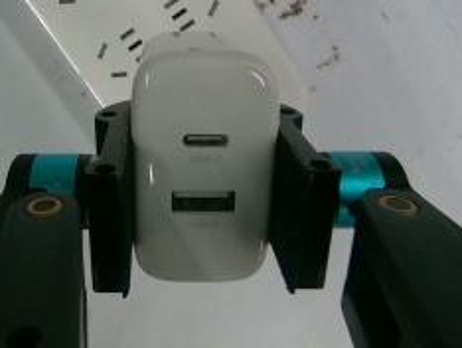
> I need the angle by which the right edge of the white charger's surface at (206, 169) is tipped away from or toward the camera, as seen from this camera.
Away from the camera by 7°.
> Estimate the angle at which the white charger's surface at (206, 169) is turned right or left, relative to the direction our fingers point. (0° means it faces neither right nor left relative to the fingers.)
Left by 1°.
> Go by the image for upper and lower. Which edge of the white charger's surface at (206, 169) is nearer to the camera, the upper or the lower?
The upper edge.
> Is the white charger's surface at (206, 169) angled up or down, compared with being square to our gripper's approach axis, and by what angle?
Up by 4°.
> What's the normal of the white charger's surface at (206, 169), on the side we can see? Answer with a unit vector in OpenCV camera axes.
(0.16, 0.37, -0.91)
